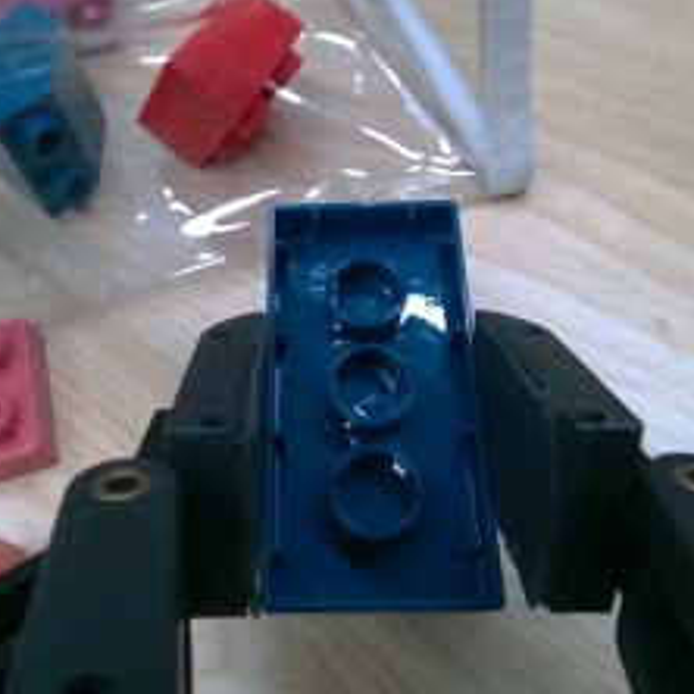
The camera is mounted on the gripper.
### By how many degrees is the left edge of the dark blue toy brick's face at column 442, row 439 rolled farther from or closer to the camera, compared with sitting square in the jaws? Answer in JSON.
{"direction": "farther", "degrees": 3}

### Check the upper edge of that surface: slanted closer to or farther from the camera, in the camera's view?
Farther

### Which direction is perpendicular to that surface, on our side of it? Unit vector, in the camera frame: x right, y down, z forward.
x=0.00, y=-0.45, z=-0.89

